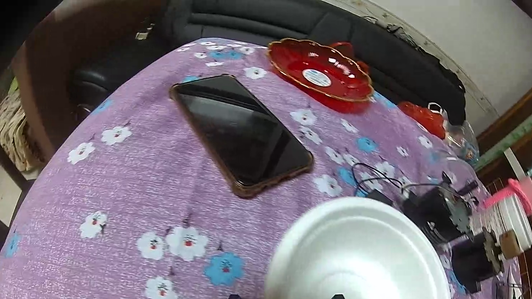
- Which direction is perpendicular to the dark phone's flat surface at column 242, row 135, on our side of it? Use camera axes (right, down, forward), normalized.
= (0.25, -0.67, -0.70)
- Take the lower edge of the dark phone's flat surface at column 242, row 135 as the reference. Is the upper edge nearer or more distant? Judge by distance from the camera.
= more distant
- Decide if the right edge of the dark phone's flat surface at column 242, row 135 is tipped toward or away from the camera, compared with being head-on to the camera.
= away
